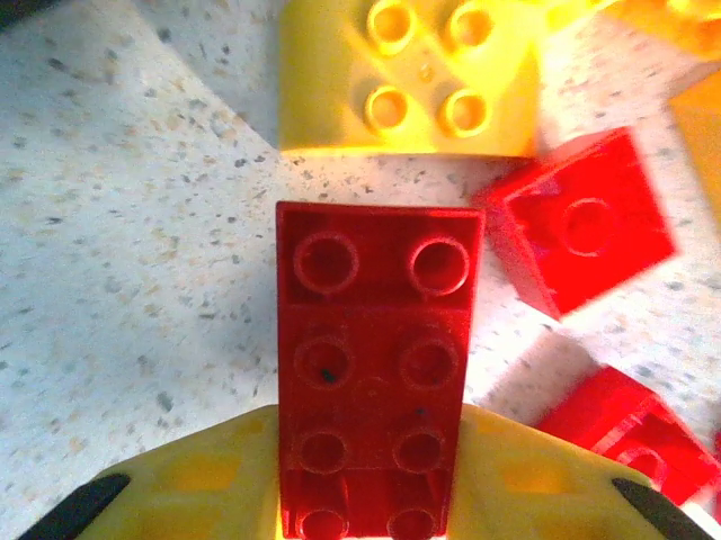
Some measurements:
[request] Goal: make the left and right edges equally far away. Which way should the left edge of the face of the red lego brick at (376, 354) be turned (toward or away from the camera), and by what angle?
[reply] Turn it 6 deg away from the camera.
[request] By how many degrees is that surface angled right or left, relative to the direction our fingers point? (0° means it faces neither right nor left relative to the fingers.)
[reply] 5 deg right.
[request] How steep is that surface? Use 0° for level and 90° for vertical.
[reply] 5 deg.
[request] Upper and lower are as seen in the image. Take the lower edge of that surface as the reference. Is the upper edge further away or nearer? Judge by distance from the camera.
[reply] Nearer.
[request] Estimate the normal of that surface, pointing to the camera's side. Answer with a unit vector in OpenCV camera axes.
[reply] (0.06, 0.26, -0.96)
